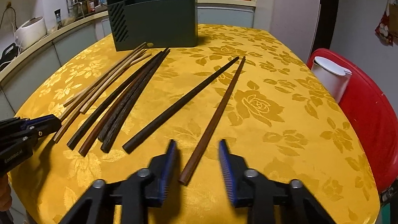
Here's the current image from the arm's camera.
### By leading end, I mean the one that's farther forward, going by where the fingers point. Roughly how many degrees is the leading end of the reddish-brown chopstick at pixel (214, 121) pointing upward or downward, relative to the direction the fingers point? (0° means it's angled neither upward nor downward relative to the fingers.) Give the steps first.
Ends: upper (245, 56); lower (181, 184)
Axis, lower to upper (right, down, forward): x=0.40, y=-0.62, z=0.67
Fingers: x=-0.01, y=-0.29, z=0.96
Result: Up by 27°

